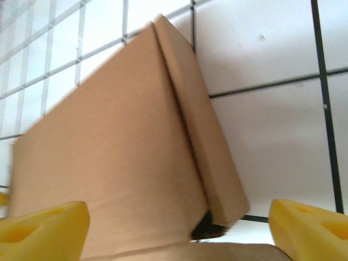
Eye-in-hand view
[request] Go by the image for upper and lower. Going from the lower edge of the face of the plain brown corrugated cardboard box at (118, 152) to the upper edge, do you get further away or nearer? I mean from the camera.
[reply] further away
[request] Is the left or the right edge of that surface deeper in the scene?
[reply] left
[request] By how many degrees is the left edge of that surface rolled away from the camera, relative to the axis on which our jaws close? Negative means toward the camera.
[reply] 34
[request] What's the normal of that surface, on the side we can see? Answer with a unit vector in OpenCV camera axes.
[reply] (-0.58, -0.20, -0.79)
